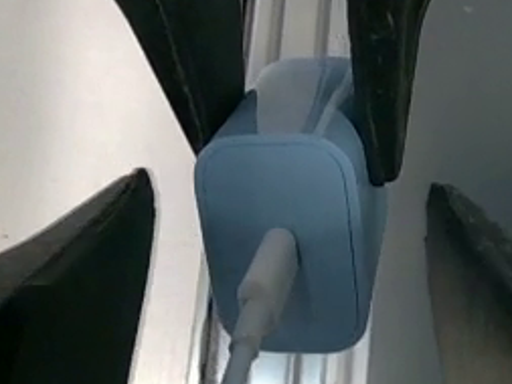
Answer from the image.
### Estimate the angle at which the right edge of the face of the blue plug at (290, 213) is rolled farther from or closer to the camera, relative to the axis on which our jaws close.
closer by 7°

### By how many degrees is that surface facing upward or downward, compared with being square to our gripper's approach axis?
up by 32°

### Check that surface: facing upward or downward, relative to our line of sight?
down

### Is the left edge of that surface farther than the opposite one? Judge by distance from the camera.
yes

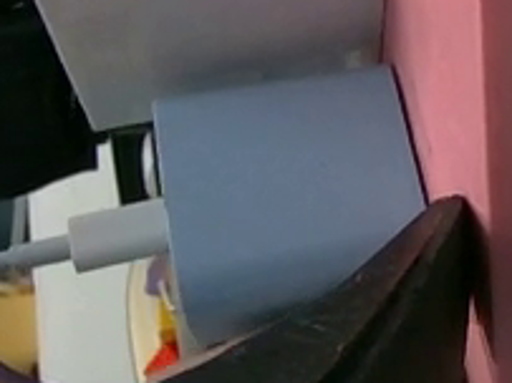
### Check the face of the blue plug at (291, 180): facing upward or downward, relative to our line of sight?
up

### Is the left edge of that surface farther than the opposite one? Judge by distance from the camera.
yes

